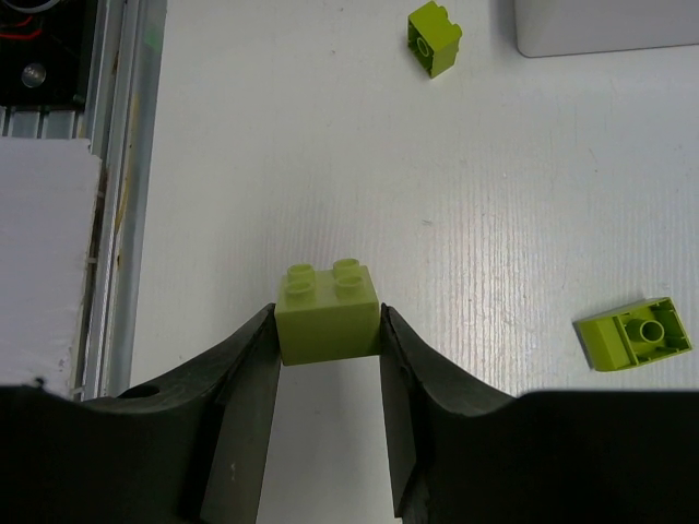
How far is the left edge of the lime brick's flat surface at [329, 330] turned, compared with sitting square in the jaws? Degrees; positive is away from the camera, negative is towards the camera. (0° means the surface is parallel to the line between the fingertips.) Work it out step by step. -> Normal (right, down, forward): (0.08, 0.37, -0.93)
Line between the fingertips: (1.00, 0.01, 0.00)
Result: -5
